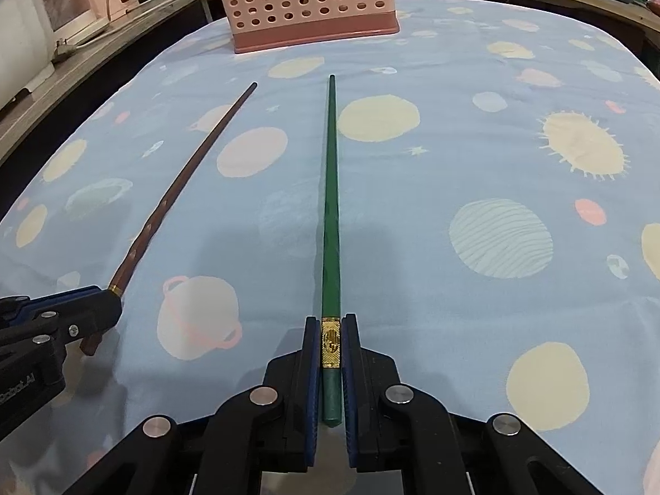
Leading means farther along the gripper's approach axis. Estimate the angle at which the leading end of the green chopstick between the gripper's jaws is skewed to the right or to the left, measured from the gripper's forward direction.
0°.
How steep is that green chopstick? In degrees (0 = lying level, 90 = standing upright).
2°.
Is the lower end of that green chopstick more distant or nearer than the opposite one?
Nearer.
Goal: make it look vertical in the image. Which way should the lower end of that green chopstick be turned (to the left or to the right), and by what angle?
0°.
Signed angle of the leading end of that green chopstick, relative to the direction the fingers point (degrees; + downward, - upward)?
-36
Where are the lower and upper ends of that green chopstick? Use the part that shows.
(330, 426) and (332, 75)
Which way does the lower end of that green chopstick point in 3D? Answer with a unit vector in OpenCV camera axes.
(-0.01, 0.78, -0.62)
